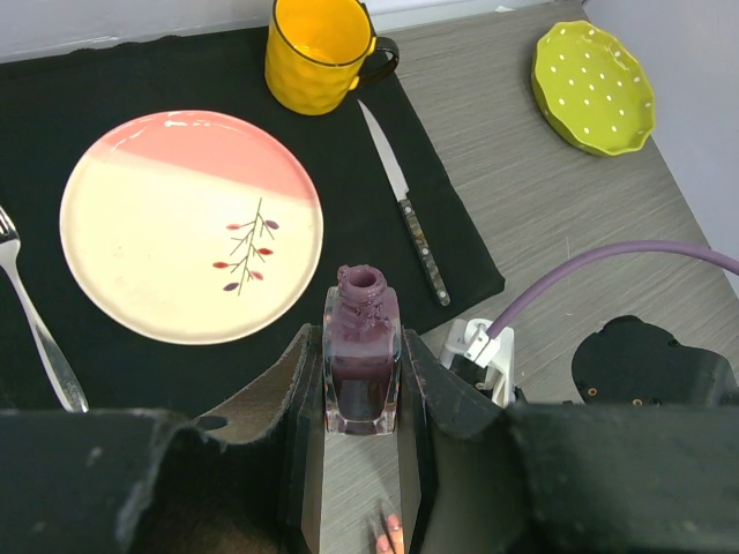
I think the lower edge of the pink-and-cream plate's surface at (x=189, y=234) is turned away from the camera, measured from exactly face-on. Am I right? No
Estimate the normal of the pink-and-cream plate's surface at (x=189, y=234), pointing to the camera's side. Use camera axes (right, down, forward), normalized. x=0.33, y=-0.24, z=-0.92
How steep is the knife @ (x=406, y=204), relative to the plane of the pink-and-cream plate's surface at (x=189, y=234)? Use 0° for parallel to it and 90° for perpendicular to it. 5 deg
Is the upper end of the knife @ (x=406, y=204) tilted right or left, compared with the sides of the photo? Left
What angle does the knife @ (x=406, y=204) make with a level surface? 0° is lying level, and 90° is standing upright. 4 deg
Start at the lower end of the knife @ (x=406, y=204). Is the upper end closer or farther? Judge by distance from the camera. Farther
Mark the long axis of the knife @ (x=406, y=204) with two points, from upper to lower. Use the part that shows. (x=364, y=98) and (x=445, y=306)
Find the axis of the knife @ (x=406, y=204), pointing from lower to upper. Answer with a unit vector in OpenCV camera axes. x=-0.33, y=-0.92, z=0.21
